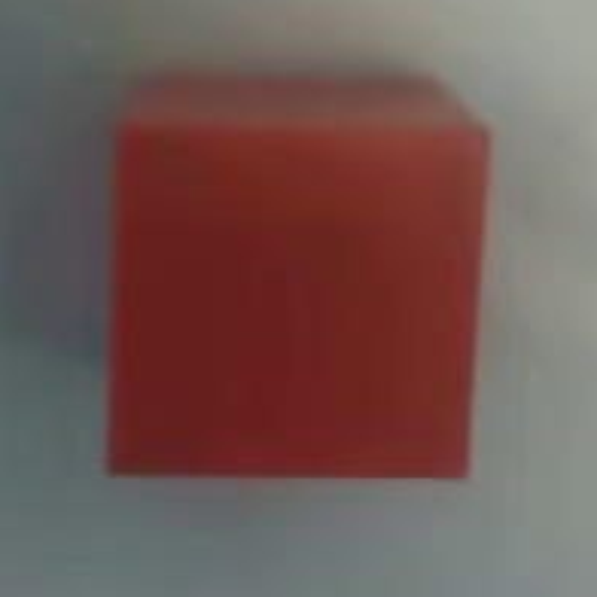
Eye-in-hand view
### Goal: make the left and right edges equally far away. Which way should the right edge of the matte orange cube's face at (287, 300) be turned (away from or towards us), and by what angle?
0°

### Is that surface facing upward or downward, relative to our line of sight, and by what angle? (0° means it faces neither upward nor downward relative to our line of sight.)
16° down

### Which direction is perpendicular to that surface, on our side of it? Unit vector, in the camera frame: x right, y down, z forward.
[0.01, 0.28, -0.96]

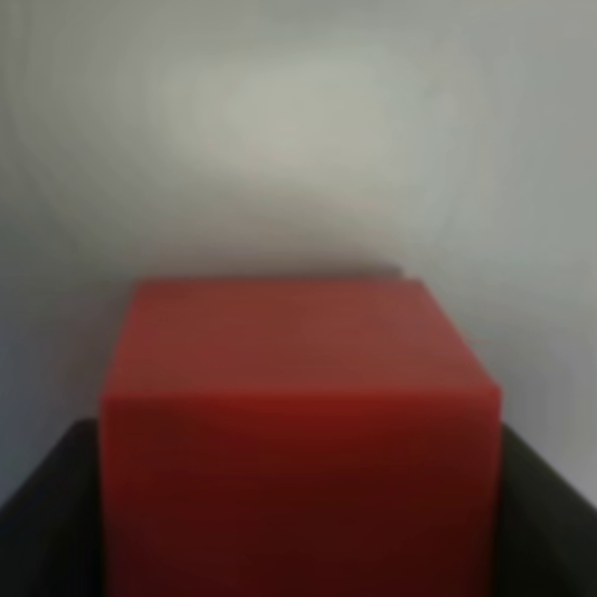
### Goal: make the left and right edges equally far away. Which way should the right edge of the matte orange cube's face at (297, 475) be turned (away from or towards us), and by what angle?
turn it 6° towards us

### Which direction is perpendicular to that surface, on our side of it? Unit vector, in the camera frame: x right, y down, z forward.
[0.10, 0.22, -0.97]

